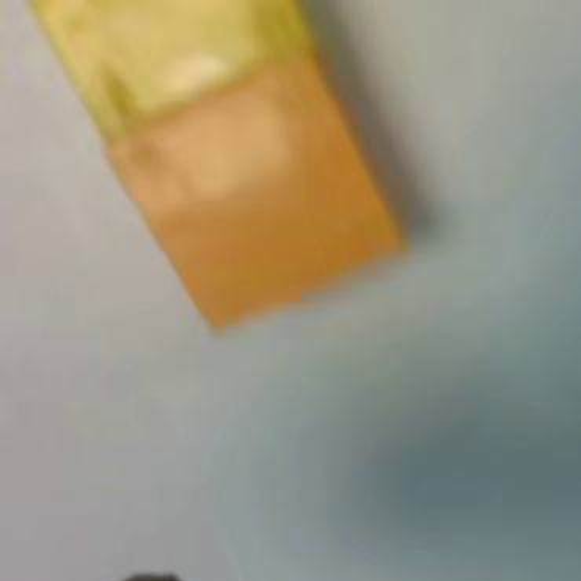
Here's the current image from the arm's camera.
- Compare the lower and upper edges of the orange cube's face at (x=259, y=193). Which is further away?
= the lower edge
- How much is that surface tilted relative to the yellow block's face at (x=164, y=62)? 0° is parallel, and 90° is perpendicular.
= 1°
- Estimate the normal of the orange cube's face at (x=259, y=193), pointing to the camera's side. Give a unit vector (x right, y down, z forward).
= [-0.06, 0.24, -0.97]
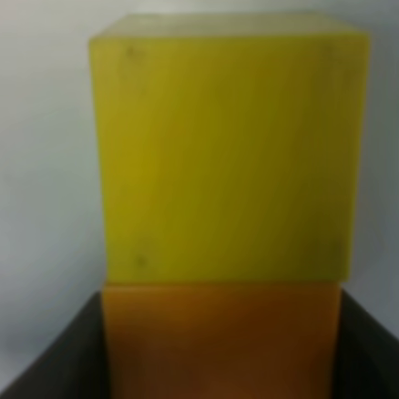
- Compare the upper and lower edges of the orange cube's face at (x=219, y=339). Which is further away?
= the lower edge
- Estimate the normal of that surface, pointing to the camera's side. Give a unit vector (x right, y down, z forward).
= [-0.01, 0.39, -0.92]
